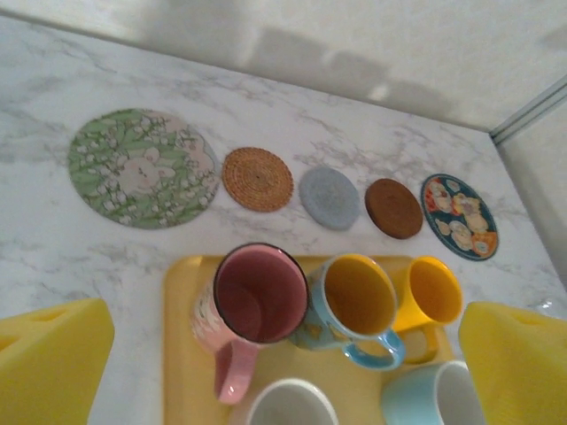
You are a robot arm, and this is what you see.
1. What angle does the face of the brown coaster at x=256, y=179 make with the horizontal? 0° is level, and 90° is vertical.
0°
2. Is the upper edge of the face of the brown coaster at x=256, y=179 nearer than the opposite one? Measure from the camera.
no
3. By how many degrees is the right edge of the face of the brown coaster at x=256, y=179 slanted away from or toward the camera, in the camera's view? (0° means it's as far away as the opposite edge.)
away by 23°
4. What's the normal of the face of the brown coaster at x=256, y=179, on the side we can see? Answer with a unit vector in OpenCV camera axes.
(0.39, -0.46, -0.80)
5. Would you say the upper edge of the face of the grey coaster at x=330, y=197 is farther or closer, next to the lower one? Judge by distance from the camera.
farther
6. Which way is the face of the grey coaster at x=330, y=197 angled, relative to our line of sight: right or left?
right
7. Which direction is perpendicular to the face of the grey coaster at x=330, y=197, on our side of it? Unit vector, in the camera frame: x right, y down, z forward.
(0.39, -0.46, -0.80)
